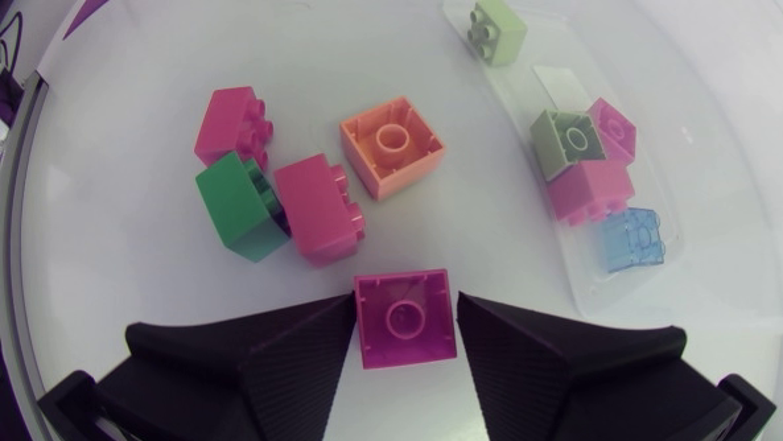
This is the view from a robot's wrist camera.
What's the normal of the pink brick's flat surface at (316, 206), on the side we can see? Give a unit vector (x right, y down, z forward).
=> x=0.10, y=-0.29, z=-0.95
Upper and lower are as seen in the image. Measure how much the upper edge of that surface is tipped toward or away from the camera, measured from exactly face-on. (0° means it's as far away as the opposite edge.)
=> 19 degrees away from the camera
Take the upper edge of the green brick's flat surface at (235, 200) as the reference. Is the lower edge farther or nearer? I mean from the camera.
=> nearer
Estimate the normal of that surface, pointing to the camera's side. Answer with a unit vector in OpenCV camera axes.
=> x=0.10, y=-0.30, z=-0.95
